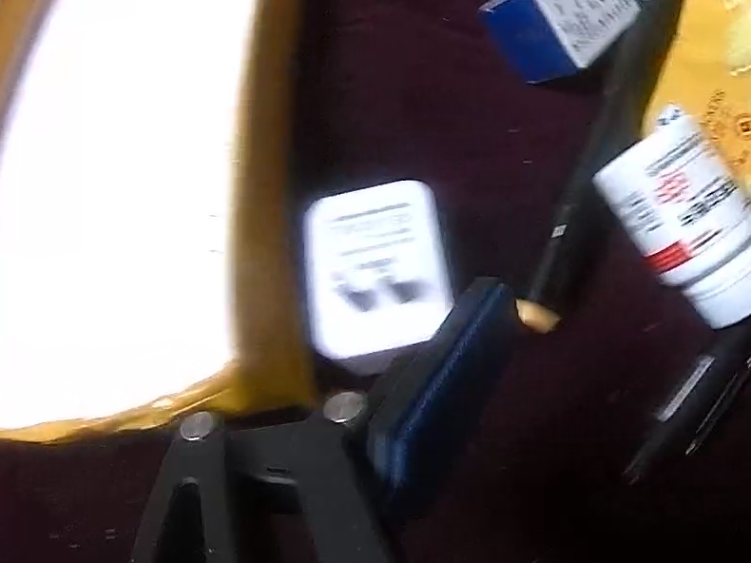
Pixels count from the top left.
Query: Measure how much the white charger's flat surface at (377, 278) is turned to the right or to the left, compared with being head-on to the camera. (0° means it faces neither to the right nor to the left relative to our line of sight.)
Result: 18 deg left
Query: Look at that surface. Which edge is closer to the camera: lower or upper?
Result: lower
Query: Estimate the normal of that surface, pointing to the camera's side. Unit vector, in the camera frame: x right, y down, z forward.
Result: x=-0.28, y=-0.37, z=-0.89
